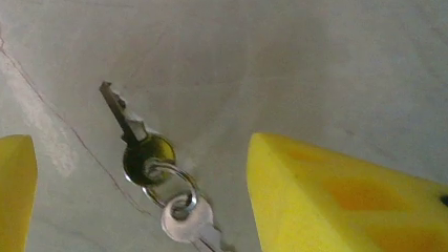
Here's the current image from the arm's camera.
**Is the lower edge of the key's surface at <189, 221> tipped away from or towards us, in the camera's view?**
away

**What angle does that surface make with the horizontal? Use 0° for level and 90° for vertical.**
0°

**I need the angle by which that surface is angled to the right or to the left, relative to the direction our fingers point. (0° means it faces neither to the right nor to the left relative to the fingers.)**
9° left

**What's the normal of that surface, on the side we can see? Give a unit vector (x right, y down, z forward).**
(0.03, 0.46, -0.89)

